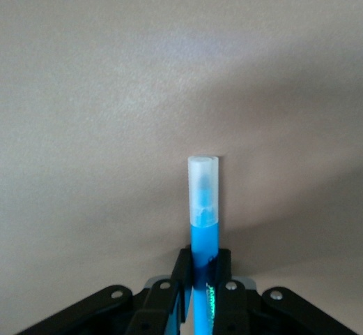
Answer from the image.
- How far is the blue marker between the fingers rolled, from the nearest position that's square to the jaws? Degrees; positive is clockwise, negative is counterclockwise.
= 1
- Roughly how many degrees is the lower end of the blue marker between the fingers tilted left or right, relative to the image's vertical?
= 0°.
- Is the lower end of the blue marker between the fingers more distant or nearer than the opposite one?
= More distant.
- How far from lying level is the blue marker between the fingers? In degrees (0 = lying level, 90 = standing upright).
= 4°.
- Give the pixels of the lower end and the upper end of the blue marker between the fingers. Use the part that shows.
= (204, 334) and (203, 155)
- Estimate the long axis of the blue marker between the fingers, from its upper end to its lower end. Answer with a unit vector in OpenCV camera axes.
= [0.02, 0.98, 0.20]
